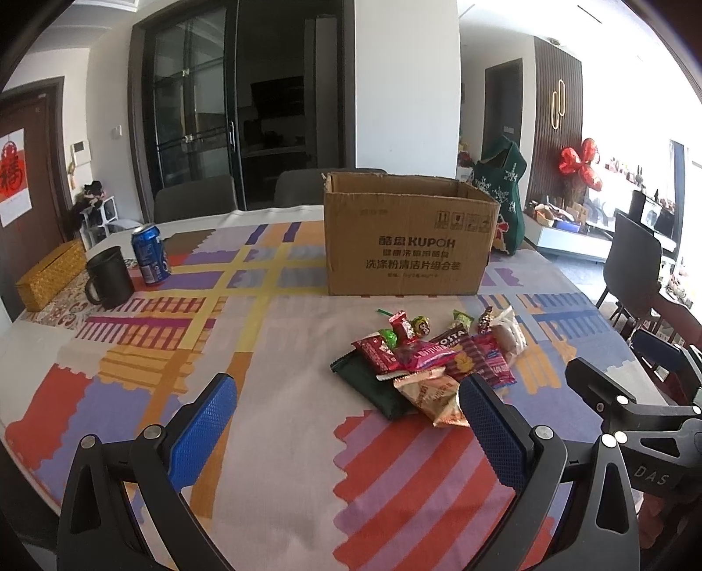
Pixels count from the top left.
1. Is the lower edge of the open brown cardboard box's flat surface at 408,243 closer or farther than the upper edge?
Farther.
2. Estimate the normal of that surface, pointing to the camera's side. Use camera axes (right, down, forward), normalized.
(0.01, 0.56, -0.83)
